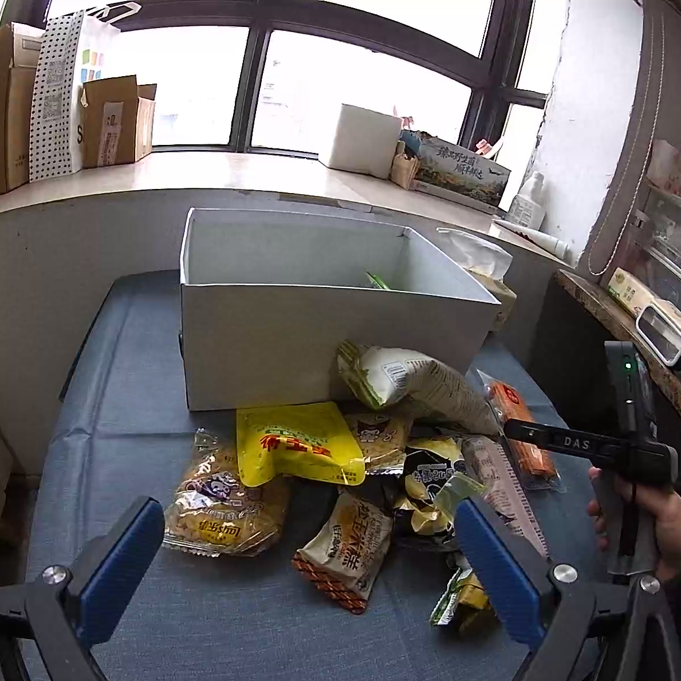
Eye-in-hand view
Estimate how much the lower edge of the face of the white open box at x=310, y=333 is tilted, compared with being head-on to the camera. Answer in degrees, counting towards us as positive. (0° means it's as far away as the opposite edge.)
-36
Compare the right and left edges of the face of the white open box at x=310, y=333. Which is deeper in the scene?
the right edge
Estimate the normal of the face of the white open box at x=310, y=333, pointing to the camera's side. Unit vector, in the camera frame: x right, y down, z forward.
x=0.32, y=0.59, z=-0.74
